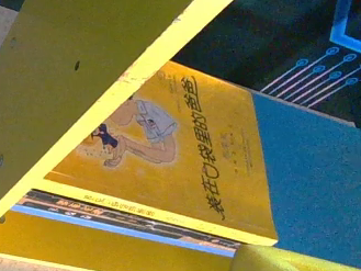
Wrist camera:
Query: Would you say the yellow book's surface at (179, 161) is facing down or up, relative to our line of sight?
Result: up
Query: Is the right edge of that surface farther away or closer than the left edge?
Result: farther away
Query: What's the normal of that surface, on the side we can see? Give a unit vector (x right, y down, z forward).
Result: (0.63, -0.39, -0.67)
